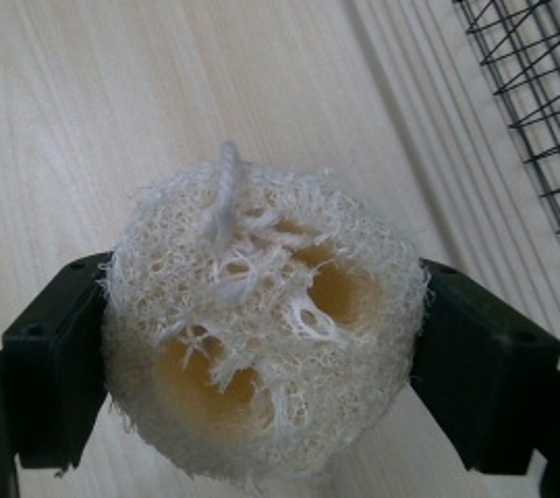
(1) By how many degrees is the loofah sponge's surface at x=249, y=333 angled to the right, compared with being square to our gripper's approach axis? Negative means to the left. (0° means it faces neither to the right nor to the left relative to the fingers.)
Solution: 0
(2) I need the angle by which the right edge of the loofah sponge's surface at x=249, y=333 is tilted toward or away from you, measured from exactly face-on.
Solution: 5 deg away from me
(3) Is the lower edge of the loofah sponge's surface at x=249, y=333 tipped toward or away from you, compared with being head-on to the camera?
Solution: Away from me
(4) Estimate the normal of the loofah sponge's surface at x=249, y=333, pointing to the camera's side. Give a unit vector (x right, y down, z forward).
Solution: (0.15, 0.17, -0.97)
